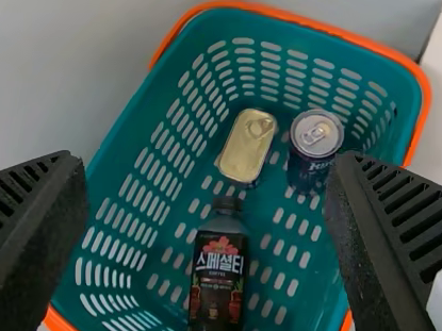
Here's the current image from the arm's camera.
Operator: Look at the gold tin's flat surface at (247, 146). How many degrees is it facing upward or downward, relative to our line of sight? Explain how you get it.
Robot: Normal (right, down, forward): x=-0.11, y=-0.33, z=-0.94
Result: 22 degrees up.
